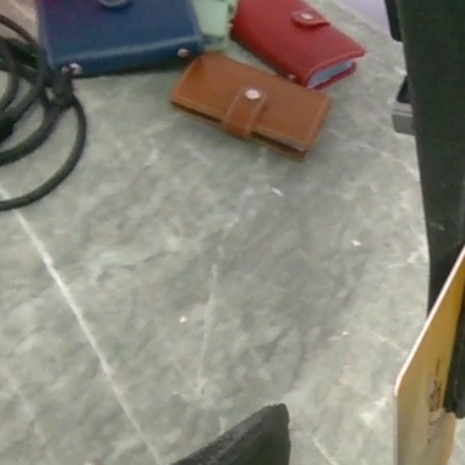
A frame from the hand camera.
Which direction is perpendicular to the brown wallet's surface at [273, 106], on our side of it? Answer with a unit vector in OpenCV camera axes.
(0.06, -0.63, -0.77)
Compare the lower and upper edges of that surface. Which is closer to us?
Lower
